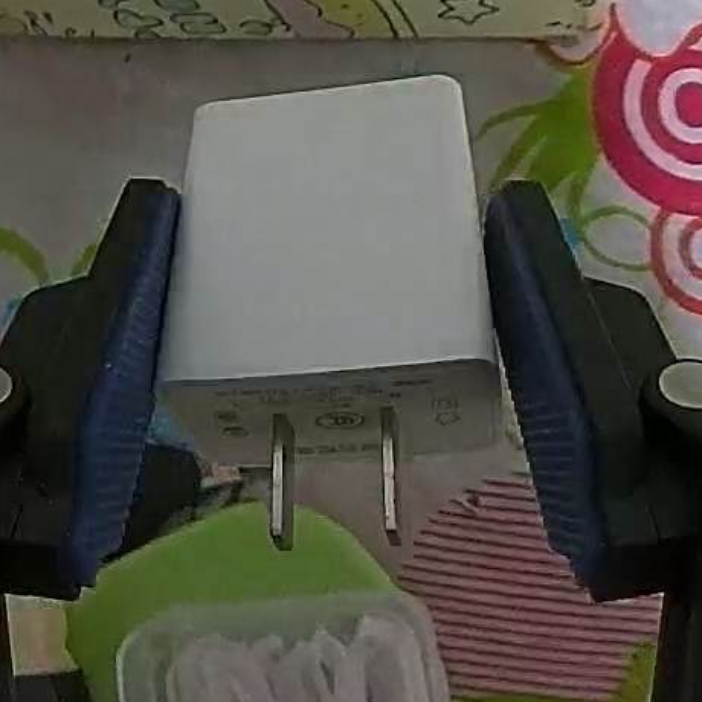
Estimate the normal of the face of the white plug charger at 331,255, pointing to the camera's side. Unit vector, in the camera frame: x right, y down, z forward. (-0.14, -0.46, -0.88)
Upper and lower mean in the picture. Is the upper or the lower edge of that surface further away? the upper edge
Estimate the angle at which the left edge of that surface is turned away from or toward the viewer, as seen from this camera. away from the viewer by 10°
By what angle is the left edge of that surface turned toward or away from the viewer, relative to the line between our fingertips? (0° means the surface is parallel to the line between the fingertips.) away from the viewer by 9°
